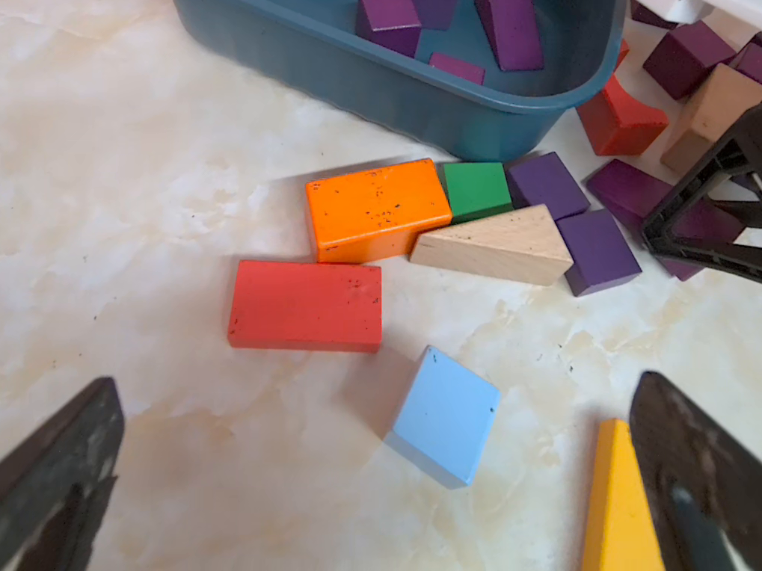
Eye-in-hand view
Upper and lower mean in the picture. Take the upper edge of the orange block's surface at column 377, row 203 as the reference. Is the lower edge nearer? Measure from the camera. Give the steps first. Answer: Normal (right, down, forward): x=0.12, y=-0.32, z=-0.94
Result: Yes.
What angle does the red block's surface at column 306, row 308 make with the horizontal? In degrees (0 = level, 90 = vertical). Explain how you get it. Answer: Normal (right, down, forward): x=0.11, y=-0.27, z=-0.96
Up: x=0.11, y=-0.32, z=-0.94
Result: 3°.
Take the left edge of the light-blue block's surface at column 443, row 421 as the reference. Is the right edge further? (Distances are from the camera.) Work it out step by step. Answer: Normal (right, down, forward): x=0.09, y=-0.30, z=-0.95
Result: Yes.
